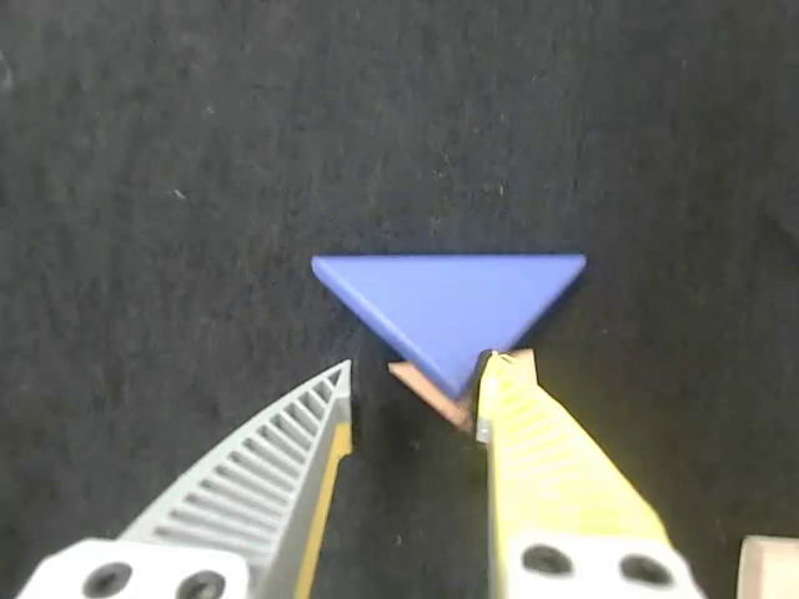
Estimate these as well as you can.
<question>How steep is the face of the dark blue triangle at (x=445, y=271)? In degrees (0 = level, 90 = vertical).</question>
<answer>28°.</answer>
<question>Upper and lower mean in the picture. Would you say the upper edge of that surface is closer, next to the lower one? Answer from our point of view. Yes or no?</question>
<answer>No.</answer>
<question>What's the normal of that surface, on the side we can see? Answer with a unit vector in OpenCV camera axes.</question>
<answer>x=0.04, y=-0.50, z=-0.87</answer>
